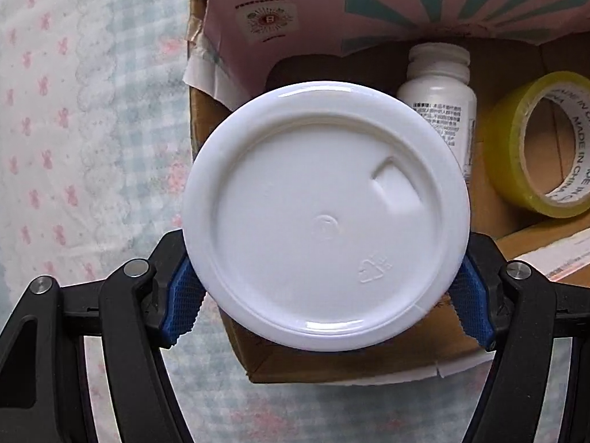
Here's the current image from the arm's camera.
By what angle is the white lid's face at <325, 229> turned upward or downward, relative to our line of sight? 17 deg down
